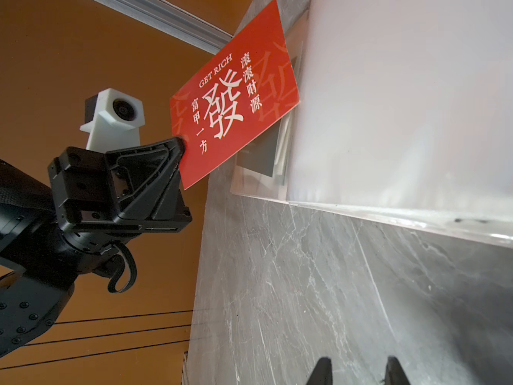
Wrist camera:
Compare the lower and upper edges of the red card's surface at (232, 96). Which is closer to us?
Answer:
Lower.
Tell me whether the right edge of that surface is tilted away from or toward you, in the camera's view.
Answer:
Toward.
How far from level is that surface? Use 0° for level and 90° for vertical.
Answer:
30 degrees.
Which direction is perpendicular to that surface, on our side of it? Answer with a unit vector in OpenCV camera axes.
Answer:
x=-0.68, y=-0.17, z=-0.72
